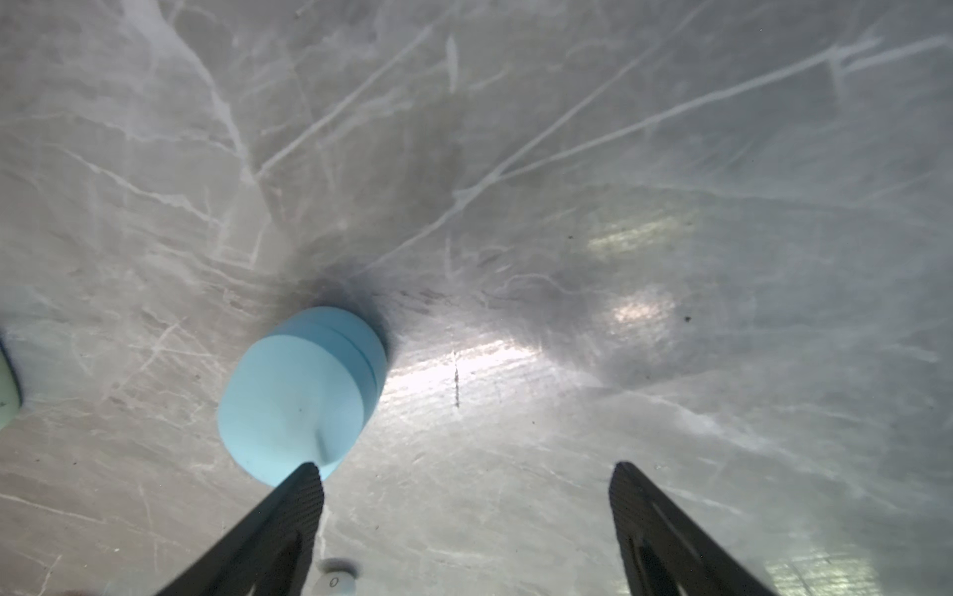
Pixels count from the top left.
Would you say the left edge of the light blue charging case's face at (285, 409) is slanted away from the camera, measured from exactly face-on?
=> Yes
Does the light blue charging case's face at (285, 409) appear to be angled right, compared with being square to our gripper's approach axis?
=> No
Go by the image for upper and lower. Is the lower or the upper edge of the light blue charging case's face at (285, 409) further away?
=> Lower
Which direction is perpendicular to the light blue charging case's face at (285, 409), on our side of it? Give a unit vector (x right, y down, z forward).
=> (-0.10, 0.38, -0.92)
